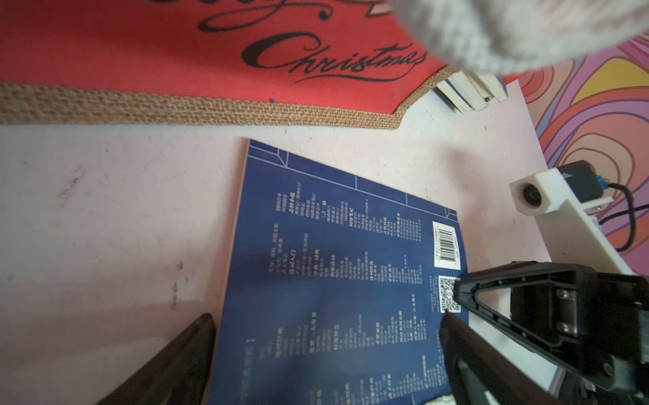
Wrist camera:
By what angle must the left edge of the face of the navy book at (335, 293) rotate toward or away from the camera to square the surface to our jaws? turn it 34° away from the camera
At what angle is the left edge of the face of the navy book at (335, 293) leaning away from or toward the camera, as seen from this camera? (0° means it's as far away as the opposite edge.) 36° toward
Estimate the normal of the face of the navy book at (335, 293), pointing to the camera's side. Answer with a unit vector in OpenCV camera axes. [0.56, -0.24, -0.79]
